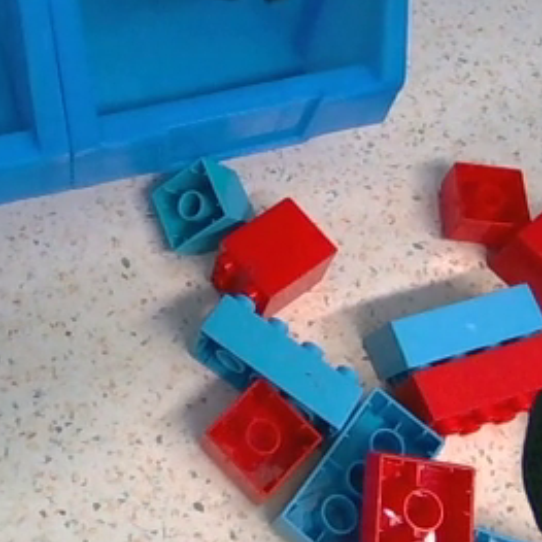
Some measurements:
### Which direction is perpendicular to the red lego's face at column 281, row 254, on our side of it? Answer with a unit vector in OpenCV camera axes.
[0.19, -0.40, -0.90]

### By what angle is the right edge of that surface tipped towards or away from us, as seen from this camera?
13 degrees away from us

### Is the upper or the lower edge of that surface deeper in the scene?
the upper edge

